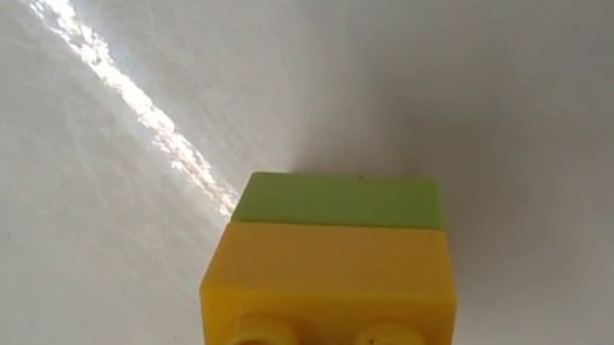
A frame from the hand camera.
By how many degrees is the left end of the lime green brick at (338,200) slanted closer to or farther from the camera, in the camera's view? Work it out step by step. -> Ends: left (233,197); right (445,204)
Axis, right to left (right, down, forward): (-1.00, -0.03, 0.04)
Result: 0°
